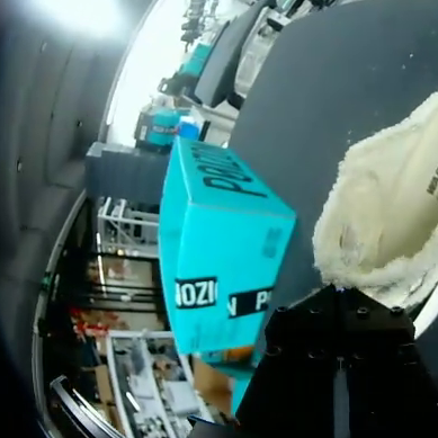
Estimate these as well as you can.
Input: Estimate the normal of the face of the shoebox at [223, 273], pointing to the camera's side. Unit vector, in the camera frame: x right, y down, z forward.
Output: x=0.24, y=0.45, z=-0.86
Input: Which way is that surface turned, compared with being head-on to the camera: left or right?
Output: right
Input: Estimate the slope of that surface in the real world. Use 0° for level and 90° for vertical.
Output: 90°
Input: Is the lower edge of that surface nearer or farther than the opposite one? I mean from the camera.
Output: farther
